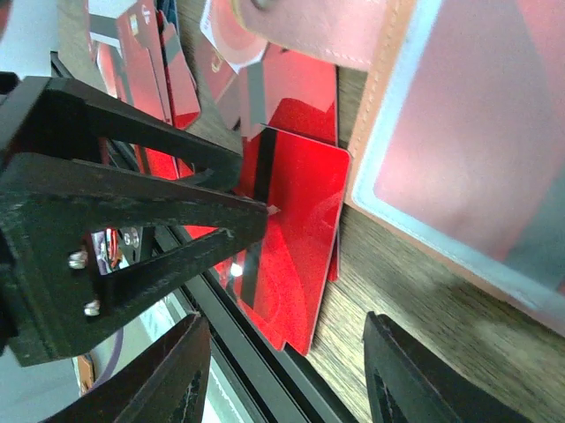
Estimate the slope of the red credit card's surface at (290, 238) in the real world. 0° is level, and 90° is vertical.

1 degree

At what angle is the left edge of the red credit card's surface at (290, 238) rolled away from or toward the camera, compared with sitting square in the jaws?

Away by 48 degrees

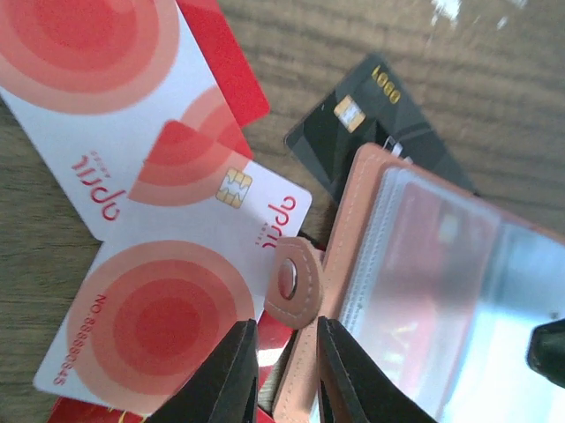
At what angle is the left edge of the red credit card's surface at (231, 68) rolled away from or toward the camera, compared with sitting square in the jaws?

Toward by 22 degrees

